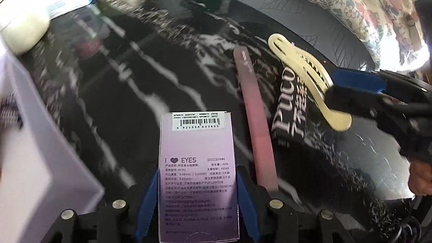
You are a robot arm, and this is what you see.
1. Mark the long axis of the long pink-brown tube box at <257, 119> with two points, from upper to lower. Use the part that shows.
<238, 46> and <268, 193>
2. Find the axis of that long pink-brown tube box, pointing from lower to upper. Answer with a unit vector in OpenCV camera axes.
(-0.10, -0.91, 0.40)
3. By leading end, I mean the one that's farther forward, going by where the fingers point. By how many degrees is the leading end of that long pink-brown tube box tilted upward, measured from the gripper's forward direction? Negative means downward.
51
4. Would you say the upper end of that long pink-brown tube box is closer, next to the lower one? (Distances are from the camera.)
no
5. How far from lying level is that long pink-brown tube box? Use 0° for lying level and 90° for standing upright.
0°
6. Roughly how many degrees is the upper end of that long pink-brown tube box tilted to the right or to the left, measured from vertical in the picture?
left by 11°
